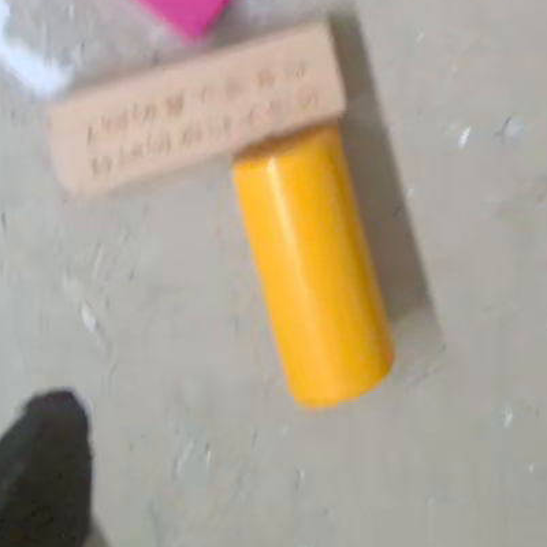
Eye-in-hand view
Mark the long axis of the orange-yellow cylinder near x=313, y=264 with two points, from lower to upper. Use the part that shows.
x=347, y=400 and x=283, y=137
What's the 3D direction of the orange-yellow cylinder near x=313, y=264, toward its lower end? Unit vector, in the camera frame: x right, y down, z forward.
x=0.27, y=0.91, z=0.31
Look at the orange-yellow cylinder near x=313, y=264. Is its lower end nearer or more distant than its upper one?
more distant
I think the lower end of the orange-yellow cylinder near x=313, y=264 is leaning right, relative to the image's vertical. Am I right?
yes
